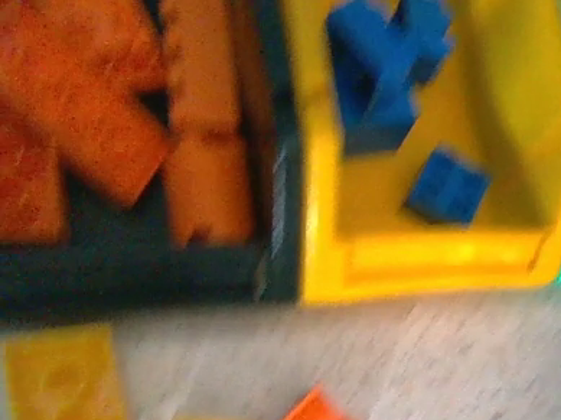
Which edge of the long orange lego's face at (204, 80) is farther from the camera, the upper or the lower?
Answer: The upper edge
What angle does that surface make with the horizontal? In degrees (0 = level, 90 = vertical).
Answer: 3 deg
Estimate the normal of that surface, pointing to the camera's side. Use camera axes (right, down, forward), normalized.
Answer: [0.09, -0.45, -0.89]
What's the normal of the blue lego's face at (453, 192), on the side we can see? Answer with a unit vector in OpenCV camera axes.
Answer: [0.06, -0.37, -0.93]
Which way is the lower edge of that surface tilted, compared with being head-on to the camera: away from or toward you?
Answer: Toward me
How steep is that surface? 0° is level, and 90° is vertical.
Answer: 5 deg
